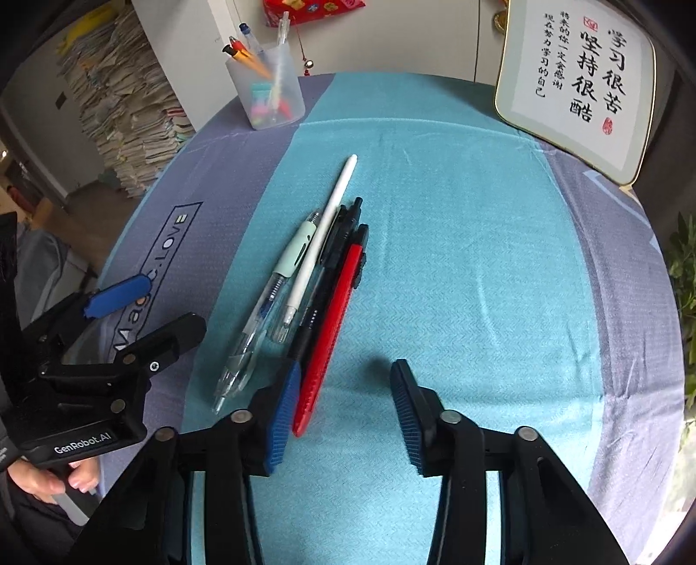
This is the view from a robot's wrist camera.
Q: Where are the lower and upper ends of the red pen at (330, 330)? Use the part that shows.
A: (294, 435) and (366, 224)
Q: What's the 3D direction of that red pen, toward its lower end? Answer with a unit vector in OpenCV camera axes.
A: [-0.30, 0.86, -0.41]
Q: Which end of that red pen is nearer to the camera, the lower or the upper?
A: lower
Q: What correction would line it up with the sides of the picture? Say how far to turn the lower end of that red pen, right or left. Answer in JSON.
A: {"turn": "right", "degrees": 19}
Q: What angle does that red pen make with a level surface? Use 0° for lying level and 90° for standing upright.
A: 0°
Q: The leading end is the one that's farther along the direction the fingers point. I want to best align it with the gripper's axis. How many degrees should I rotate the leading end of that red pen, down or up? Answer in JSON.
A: {"turn": "down", "degrees": 53}
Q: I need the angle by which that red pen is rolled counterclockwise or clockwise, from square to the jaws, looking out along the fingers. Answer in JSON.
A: {"direction": "clockwise", "degrees": 21}
